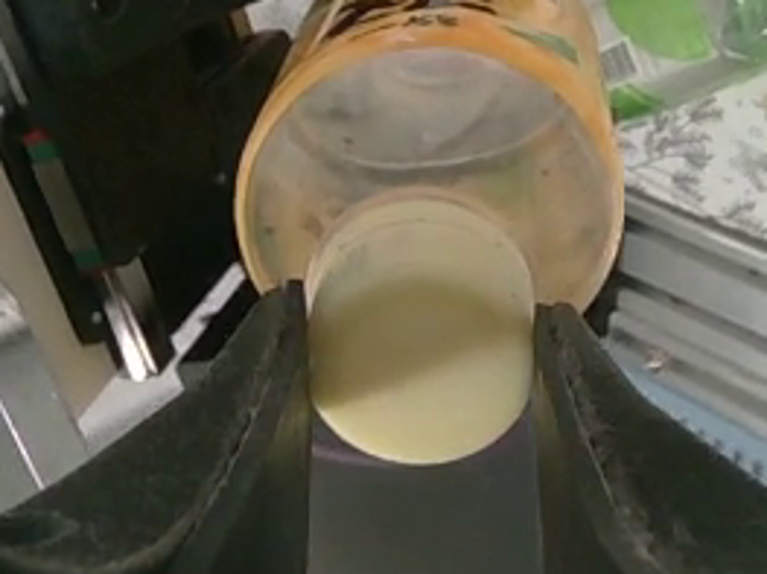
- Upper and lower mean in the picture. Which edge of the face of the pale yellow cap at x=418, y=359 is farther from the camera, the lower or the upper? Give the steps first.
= Normal (right, down, forward): x=0.00, y=0.32, z=-0.95
Result: lower
